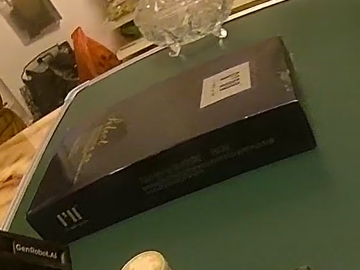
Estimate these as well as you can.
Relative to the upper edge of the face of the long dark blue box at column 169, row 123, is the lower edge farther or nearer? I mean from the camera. nearer
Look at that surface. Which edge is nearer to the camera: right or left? right
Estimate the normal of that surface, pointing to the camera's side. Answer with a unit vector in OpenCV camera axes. x=-0.46, y=-0.77, z=-0.43
